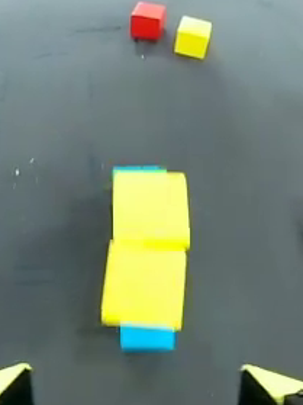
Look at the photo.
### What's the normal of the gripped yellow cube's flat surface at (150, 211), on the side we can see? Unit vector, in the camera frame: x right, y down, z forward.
(0.10, -0.39, -0.91)

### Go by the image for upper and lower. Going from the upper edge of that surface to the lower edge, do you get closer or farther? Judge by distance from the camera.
closer

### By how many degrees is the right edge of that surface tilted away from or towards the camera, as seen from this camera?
away by 6°

